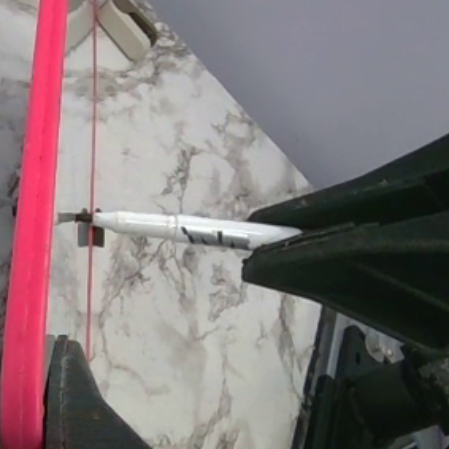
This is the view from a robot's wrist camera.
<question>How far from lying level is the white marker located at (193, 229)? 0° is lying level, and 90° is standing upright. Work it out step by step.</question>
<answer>Ends: left (92, 220); right (299, 239)
Axis, right to left (right, down, forward): (-0.97, -0.09, -0.24)
Up: (0.72, -0.49, -0.49)
Result: 32°</answer>
